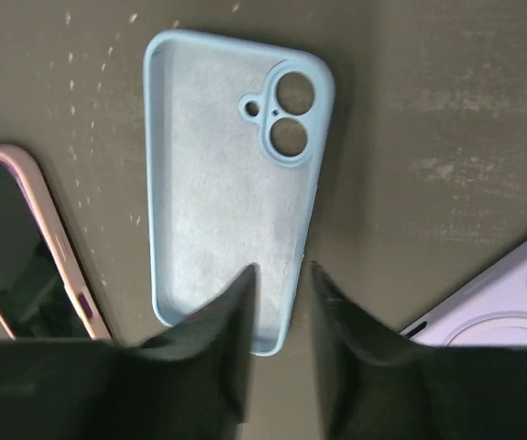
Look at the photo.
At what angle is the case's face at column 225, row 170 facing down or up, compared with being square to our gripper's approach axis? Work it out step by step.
Normal (right, down, forward): (-0.29, 0.42, -0.86)
Fingers: (0.05, -0.76, 0.65)
Result: 24° up
